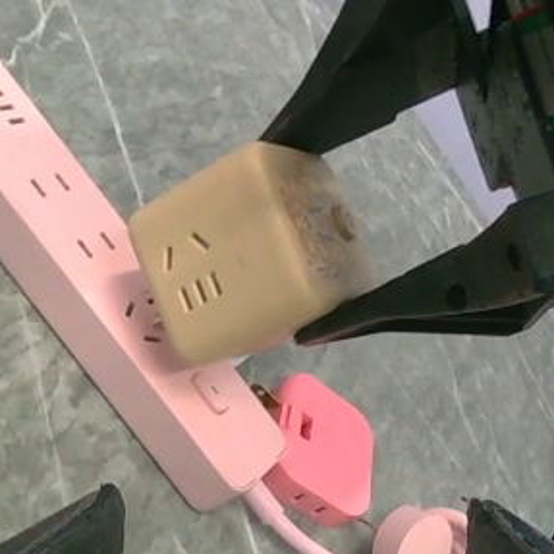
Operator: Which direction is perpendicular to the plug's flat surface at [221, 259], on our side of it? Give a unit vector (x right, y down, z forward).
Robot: x=-0.47, y=0.04, z=-0.88
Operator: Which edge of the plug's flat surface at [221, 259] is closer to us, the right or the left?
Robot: the right edge
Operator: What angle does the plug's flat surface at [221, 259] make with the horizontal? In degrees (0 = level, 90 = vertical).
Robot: 82°
